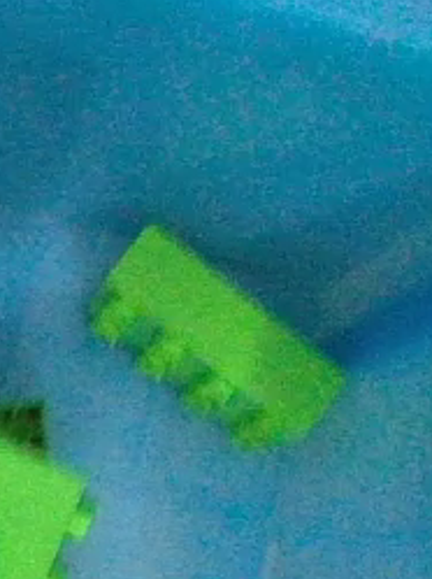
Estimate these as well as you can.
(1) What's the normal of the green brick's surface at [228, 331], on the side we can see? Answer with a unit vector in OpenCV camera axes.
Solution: (0.27, -0.26, -0.93)
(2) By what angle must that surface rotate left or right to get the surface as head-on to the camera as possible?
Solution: Turn it left by 17 deg
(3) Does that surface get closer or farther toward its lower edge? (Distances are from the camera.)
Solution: Closer
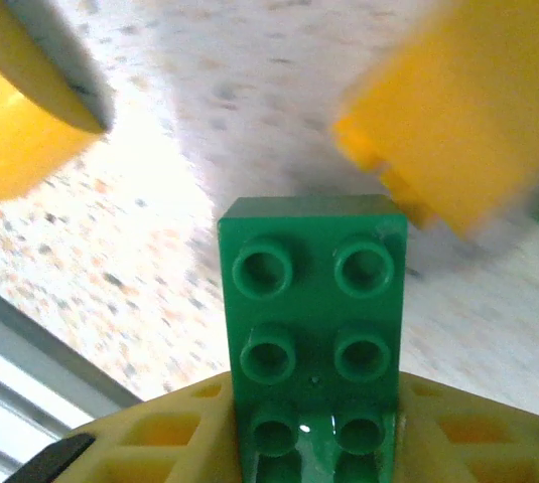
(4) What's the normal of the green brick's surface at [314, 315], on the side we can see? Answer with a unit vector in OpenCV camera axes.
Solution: (-0.10, 0.25, -0.96)
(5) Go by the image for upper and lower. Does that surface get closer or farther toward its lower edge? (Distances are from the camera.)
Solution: Farther
